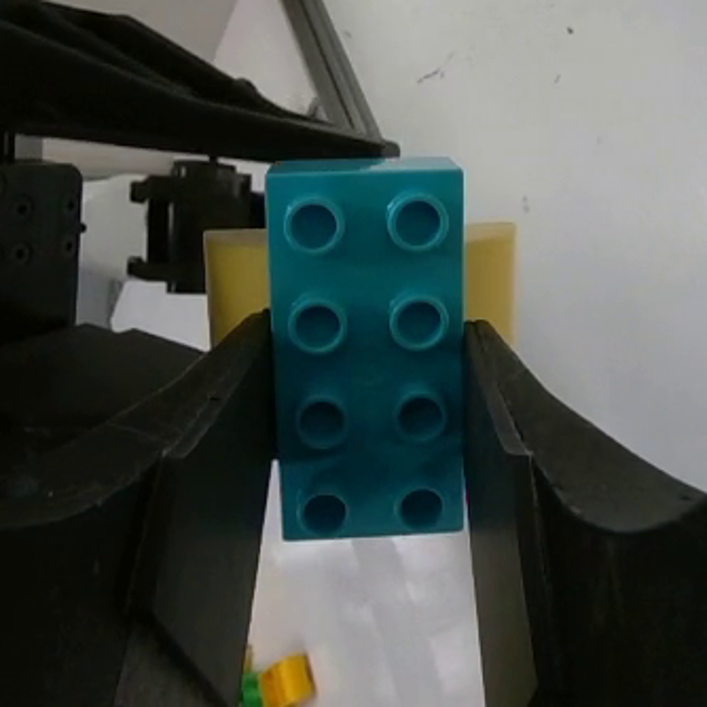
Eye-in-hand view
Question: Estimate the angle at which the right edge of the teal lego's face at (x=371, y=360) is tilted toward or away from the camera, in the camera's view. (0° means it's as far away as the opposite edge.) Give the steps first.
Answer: Normal (right, down, forward): (-0.01, 0.25, -0.97)
Result: 1 degree away.

